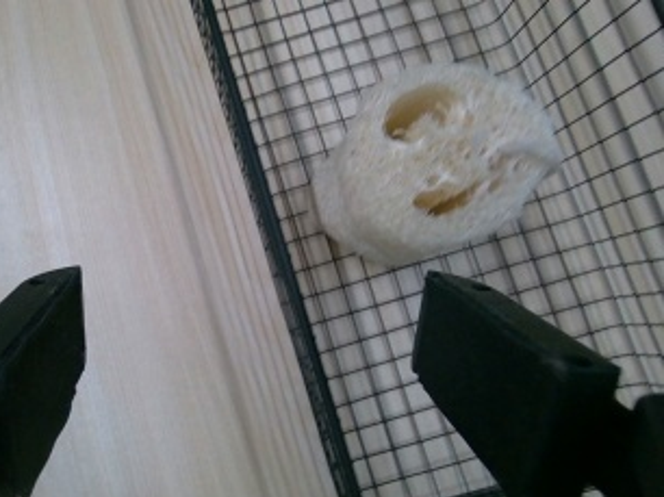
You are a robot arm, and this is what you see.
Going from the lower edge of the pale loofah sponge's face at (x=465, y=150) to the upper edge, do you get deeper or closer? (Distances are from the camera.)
Deeper
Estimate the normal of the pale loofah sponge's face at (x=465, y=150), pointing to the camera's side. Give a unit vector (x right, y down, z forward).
[-0.04, -0.11, -0.99]
